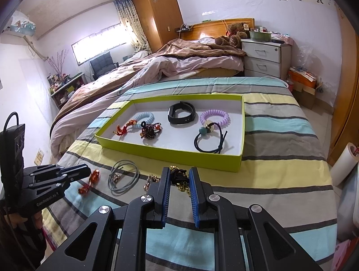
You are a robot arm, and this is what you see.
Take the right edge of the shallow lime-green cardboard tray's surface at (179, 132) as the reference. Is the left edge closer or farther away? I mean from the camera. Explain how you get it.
Normal (right, down, forward): [-0.22, -0.73, -0.64]
Result: farther away

